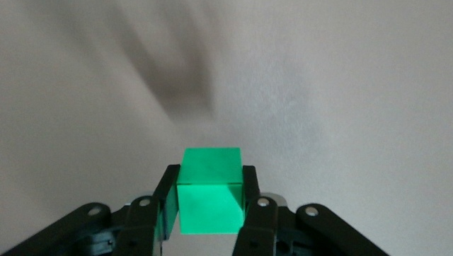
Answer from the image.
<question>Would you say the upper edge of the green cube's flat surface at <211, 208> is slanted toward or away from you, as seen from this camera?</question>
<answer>toward</answer>
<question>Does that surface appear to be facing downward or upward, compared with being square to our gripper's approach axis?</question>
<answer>down</answer>
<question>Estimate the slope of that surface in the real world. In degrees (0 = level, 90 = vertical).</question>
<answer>8°</answer>
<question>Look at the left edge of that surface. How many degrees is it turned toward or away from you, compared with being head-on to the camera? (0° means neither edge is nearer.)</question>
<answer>away by 3°</answer>
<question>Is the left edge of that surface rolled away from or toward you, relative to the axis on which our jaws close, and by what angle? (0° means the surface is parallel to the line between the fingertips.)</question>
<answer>0°</answer>
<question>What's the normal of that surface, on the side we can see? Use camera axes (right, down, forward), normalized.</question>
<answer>(0.00, 0.41, -0.91)</answer>
